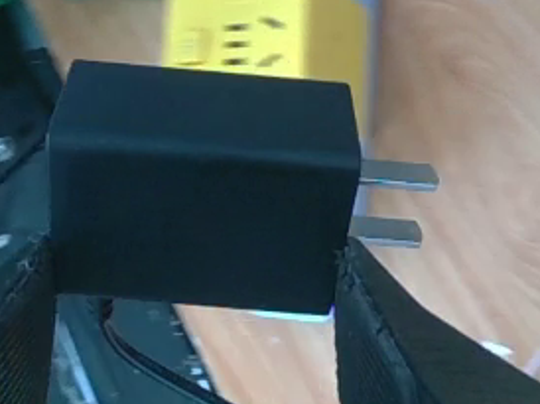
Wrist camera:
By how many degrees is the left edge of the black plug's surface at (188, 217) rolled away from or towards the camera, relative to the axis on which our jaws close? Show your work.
Normal (right, down, forward): (0.01, 0.58, -0.82)
Line between the fingertips: (1.00, 0.00, 0.04)
Result: Away by 1 degree
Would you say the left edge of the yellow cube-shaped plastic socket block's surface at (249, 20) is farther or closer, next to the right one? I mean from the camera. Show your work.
Normal (right, down, forward): (-0.47, -0.09, -0.88)
Result: Farther
